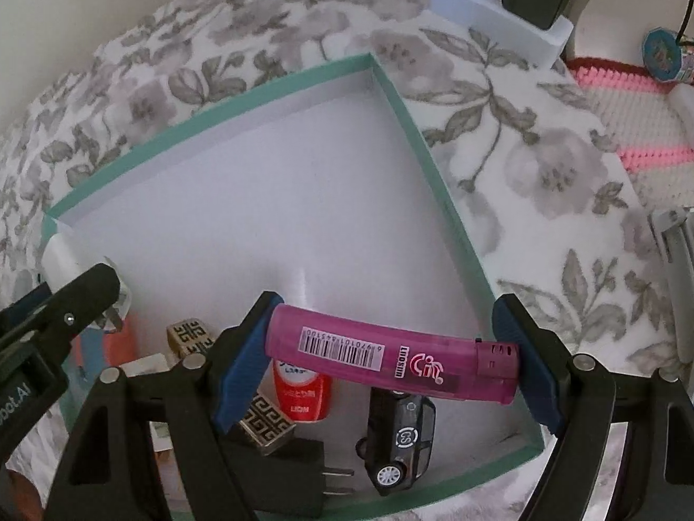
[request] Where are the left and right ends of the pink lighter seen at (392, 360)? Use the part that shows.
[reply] (266, 328) and (520, 376)
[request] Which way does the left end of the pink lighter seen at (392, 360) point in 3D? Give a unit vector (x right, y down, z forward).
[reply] x=-0.95, y=-0.18, z=0.24
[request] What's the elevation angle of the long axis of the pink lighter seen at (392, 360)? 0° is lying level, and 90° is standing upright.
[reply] 4 degrees
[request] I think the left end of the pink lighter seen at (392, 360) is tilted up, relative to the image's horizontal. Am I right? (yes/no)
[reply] Yes
